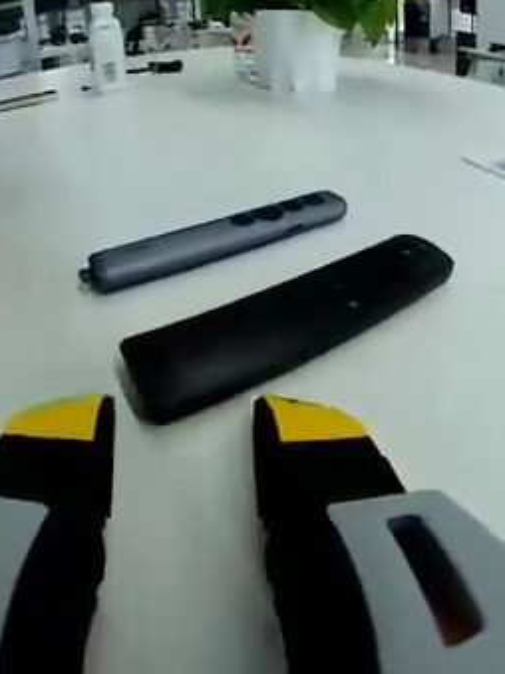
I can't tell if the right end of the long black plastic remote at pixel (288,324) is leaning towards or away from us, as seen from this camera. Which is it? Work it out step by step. Ends: right (444,243); left (125,388)
Axis, left to right (right, down, forward): x=0.85, y=-0.36, z=0.38
Result: away from us
